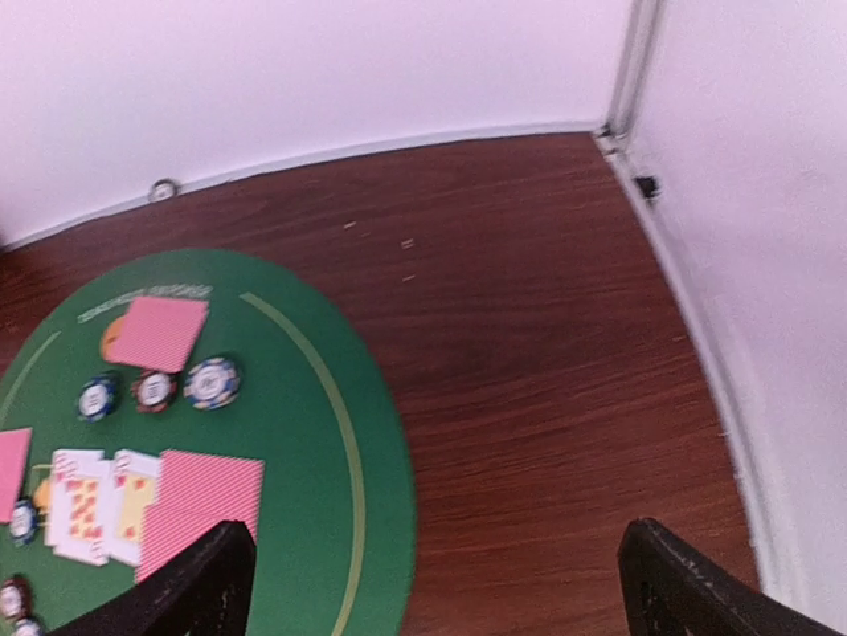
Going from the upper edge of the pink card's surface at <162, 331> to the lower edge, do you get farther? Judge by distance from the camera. No
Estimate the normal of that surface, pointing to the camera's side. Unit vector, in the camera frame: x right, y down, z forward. [-0.05, -0.56, -0.83]
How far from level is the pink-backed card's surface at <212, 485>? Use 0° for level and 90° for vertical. 1°
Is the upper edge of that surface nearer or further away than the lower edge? Further away
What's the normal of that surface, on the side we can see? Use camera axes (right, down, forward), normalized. [-0.07, -0.48, -0.88]
